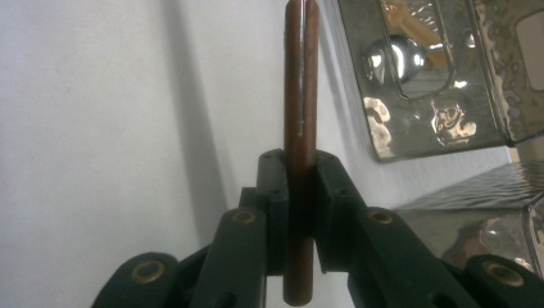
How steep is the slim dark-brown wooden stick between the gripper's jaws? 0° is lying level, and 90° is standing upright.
15°

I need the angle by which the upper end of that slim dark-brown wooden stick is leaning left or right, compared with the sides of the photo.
0°

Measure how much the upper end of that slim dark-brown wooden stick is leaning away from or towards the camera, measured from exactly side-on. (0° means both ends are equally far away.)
10° towards

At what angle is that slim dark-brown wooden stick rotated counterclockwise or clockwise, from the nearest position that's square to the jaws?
1° counterclockwise

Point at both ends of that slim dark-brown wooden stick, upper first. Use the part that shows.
(x=300, y=0) and (x=301, y=305)

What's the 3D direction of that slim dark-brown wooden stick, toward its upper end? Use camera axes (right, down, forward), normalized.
(-0.02, -0.99, -0.13)

